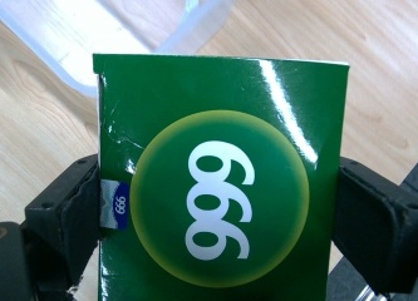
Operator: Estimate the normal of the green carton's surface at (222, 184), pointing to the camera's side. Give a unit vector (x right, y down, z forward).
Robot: [0.06, 0.11, -0.99]
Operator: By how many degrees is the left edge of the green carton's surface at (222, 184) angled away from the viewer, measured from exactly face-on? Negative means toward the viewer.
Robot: -6
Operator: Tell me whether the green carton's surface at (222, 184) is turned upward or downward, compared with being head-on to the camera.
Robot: Down.
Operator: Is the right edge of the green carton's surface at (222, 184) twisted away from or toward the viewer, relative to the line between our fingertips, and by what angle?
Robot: Toward by 1 degree.
